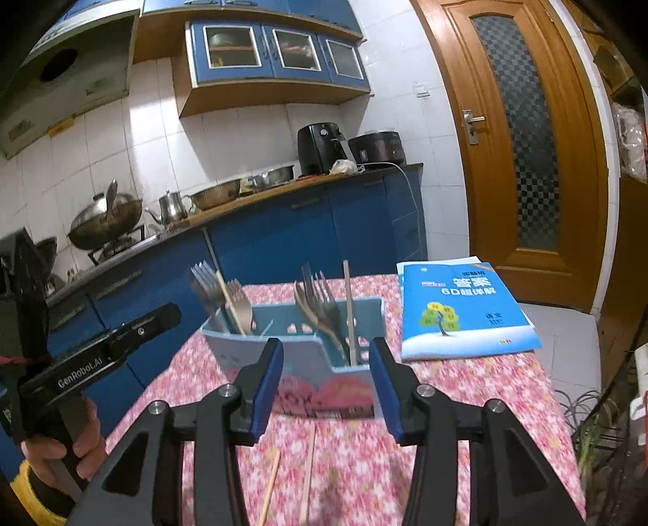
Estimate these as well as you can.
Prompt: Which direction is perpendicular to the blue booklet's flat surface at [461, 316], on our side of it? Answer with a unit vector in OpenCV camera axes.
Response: [-0.15, -0.93, -0.34]

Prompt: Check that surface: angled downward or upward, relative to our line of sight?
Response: Up

